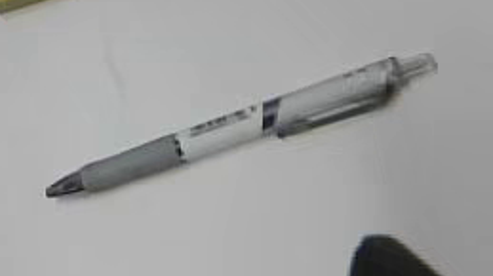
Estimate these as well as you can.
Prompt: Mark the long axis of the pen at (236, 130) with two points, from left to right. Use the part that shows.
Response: (45, 192) and (437, 65)

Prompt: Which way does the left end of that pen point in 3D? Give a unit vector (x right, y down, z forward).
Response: x=-0.95, y=0.31, z=0.05

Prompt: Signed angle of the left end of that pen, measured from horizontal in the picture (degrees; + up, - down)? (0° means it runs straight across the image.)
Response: -18

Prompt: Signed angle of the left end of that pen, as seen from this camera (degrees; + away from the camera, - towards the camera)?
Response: 4

